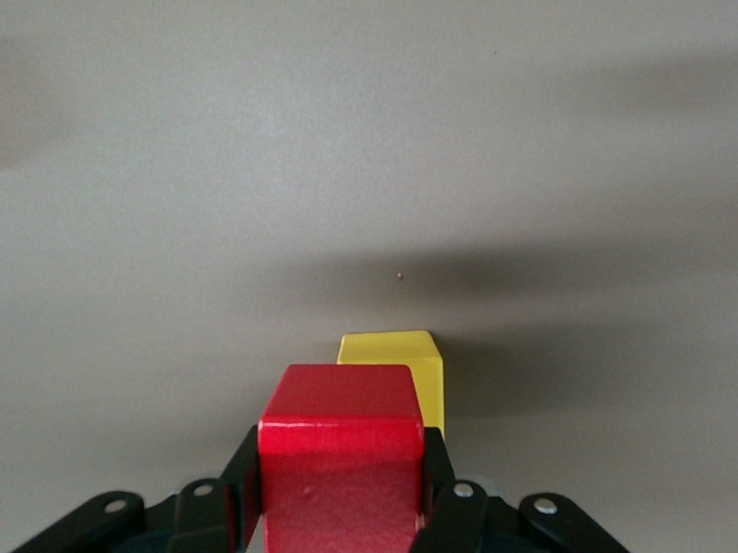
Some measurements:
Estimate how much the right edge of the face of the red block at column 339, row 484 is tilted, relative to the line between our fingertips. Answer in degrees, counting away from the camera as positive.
1
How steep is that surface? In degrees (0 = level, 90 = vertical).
3 degrees
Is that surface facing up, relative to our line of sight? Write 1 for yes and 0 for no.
0
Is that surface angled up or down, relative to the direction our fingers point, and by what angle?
down by 3 degrees
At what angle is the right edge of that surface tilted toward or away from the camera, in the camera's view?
toward the camera by 3 degrees
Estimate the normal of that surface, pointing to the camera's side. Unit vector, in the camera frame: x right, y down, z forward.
[0.01, 0.13, -0.99]
